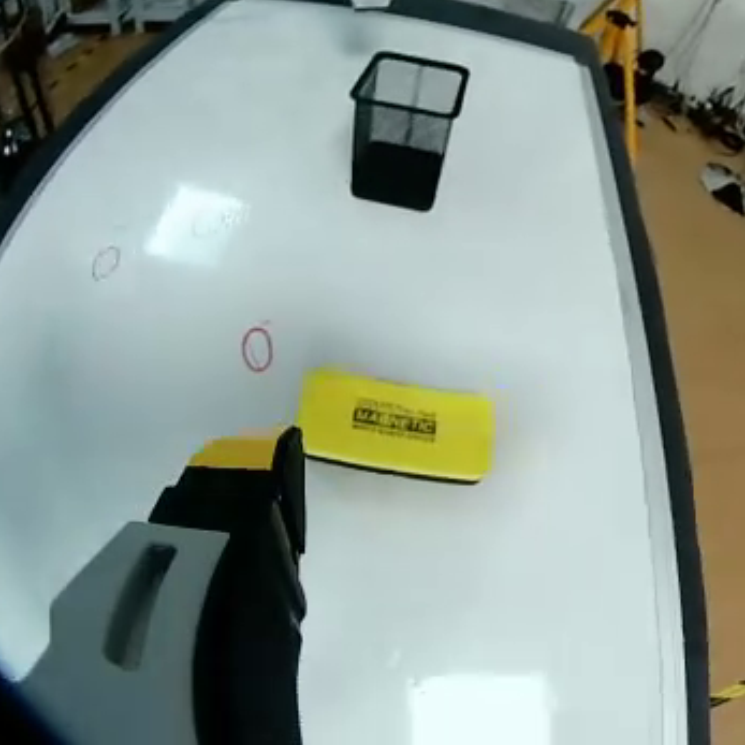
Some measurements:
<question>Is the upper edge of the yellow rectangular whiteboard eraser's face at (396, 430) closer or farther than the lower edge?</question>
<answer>Farther.</answer>
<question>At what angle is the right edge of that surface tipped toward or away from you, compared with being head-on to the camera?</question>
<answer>0 degrees.</answer>
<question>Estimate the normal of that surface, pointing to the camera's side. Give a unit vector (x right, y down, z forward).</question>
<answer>(-0.03, -0.36, -0.93)</answer>
